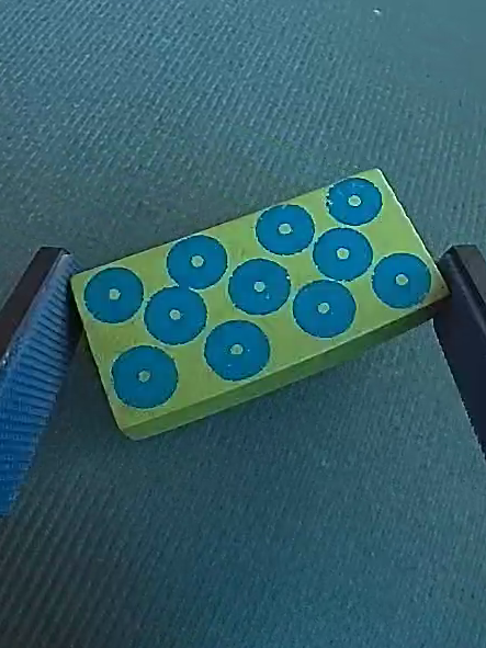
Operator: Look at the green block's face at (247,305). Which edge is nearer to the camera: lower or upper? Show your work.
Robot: Normal (right, down, forward): x=-0.02, y=-0.29, z=-0.96
Result: Lower.
